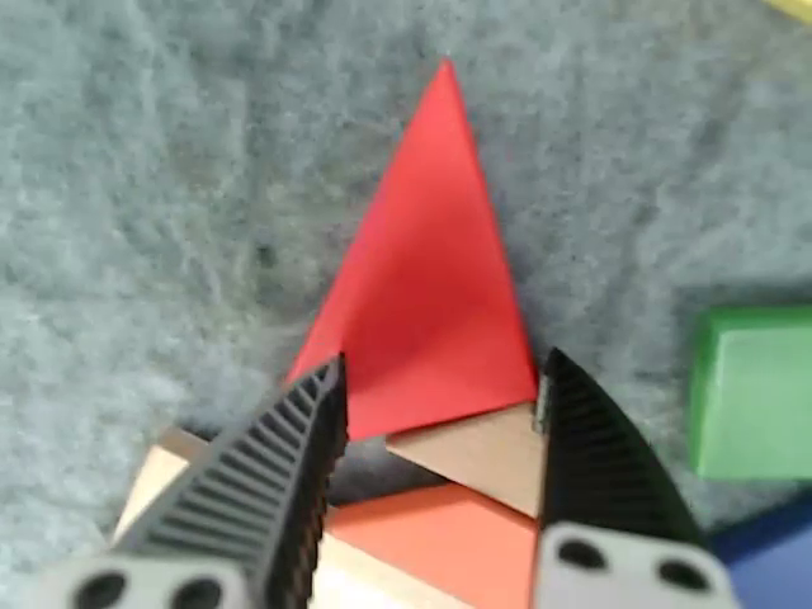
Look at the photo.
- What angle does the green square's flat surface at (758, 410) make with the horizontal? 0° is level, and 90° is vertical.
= 4 degrees
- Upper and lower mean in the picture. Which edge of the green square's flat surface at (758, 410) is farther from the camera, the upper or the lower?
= lower
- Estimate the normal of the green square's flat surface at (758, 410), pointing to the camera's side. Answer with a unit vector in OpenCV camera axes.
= x=-0.13, y=0.38, z=-0.91
